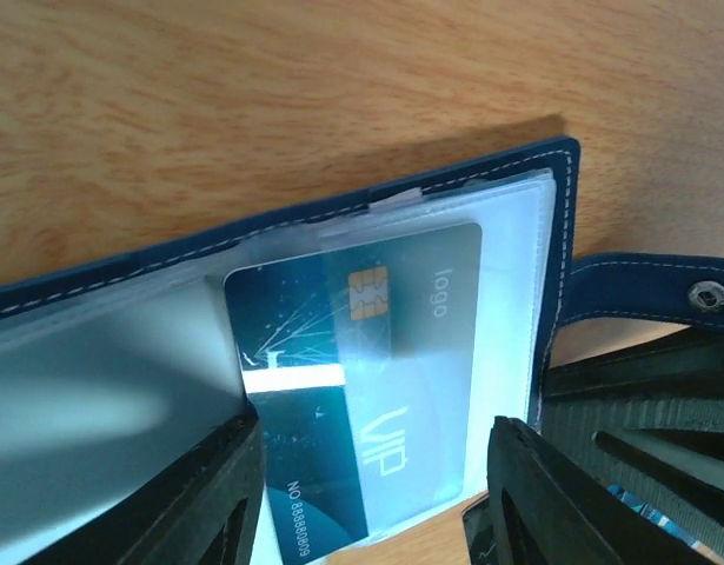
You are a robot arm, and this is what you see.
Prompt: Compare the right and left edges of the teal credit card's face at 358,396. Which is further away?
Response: right

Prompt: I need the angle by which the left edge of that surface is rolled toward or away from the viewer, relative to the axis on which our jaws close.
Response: toward by 26°

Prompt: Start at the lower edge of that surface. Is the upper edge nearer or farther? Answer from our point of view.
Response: nearer

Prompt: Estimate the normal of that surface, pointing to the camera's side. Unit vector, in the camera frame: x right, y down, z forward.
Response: x=0.40, y=0.37, z=-0.84

